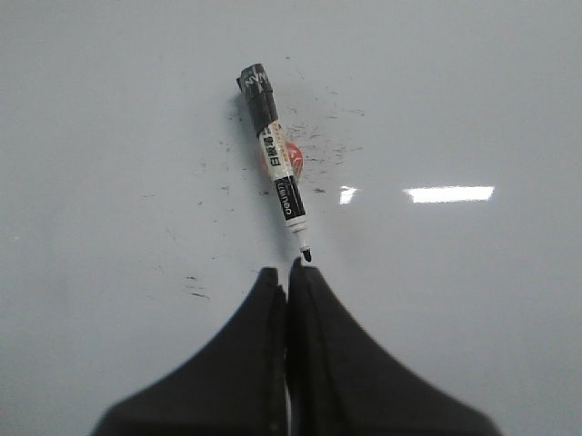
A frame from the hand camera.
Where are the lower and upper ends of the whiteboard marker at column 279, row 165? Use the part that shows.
column 308, row 261 and column 250, row 66
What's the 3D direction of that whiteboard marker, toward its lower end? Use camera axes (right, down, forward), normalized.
[0.28, 0.96, 0.00]
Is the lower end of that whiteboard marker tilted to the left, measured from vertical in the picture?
No.
